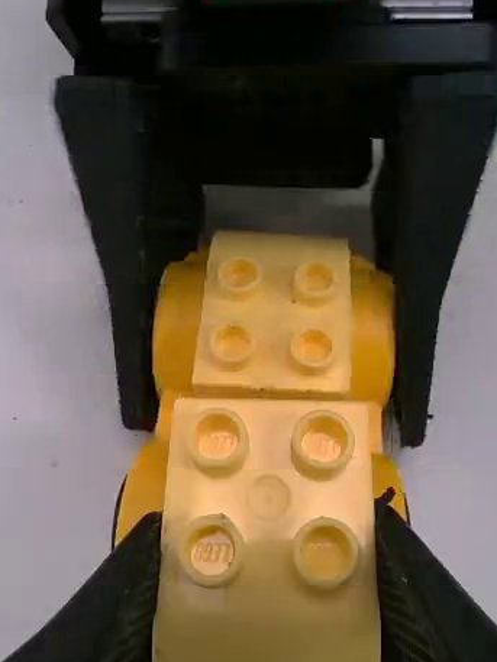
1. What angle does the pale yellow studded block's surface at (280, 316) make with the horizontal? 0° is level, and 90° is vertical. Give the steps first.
Normal (right, down, forward): (-0.04, -0.42, -0.90)
Up: (-0.02, -0.47, -0.88)
Result: 3 deg
